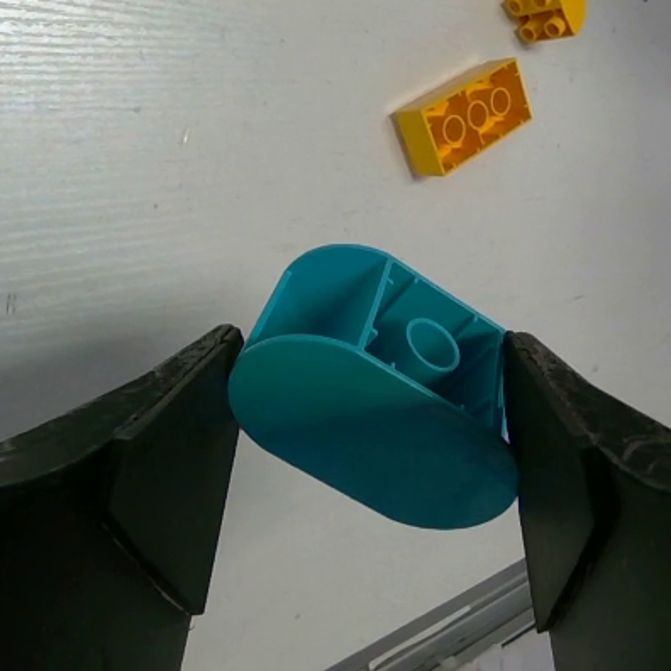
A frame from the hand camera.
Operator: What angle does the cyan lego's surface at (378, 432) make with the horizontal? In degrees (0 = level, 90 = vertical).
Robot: 50°.
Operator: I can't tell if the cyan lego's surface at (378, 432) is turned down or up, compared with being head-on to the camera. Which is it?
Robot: Down.
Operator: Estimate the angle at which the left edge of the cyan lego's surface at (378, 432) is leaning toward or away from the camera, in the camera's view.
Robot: Away by 12°.
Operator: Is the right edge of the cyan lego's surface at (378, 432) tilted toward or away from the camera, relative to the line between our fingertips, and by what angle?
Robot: Toward by 6°.
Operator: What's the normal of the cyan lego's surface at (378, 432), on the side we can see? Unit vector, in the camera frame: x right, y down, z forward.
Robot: [-0.19, 0.62, -0.76]
